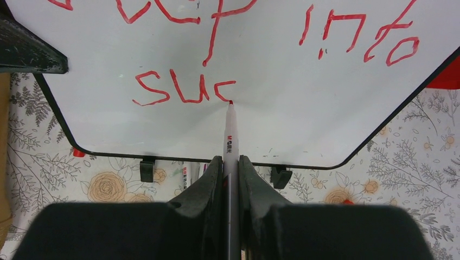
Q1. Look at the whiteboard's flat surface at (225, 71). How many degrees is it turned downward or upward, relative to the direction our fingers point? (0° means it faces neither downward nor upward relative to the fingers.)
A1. 0°

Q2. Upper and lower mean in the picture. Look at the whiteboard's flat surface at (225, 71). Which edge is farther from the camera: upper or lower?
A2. Lower

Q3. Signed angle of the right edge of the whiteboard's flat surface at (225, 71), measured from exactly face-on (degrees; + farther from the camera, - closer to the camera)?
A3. 2

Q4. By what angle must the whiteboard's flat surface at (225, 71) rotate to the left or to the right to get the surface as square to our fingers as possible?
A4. Turn it left by 3°

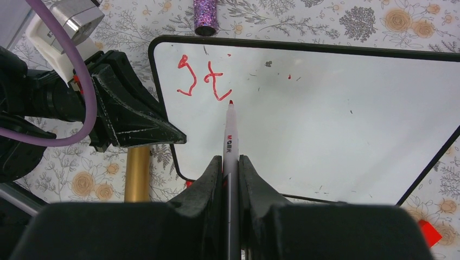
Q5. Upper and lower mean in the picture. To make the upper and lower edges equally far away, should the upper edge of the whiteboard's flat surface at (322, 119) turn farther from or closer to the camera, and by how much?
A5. Turn it farther from the camera by 37°

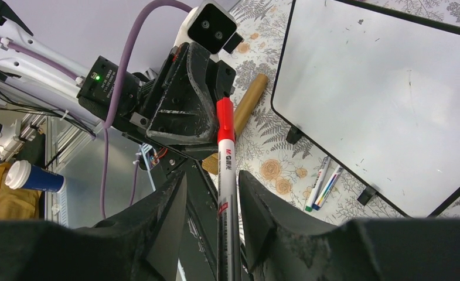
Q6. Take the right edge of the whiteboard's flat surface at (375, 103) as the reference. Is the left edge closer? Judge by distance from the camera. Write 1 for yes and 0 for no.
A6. 0

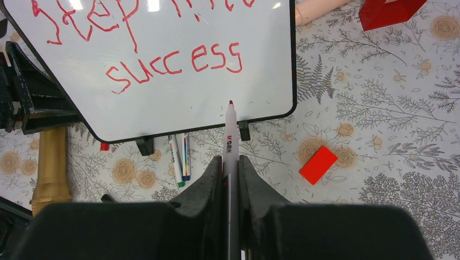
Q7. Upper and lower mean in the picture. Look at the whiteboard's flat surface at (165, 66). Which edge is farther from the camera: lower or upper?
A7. Lower

